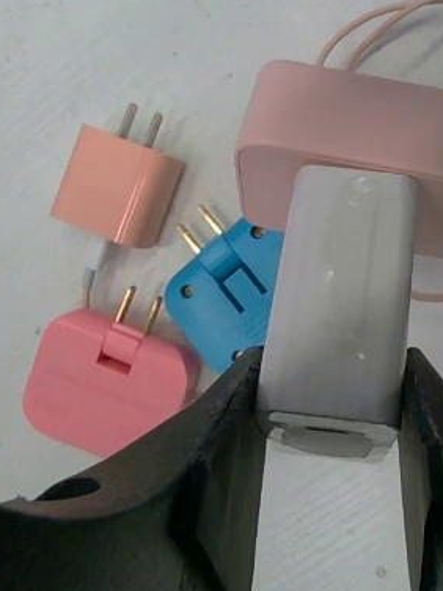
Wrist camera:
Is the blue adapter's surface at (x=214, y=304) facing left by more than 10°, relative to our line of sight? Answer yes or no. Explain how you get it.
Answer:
Normal (right, down, forward): [-0.31, 0.01, -0.95]
Result: Yes
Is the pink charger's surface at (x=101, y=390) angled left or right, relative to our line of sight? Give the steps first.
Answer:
Normal (right, down, forward): [-0.27, 0.12, -0.95]
Result: Left
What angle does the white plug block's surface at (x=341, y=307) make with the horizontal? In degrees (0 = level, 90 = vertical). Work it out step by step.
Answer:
Normal (right, down, forward): [-0.17, -0.38, -0.91]
Up: [-0.31, 0.04, -0.95]
Result: 26°
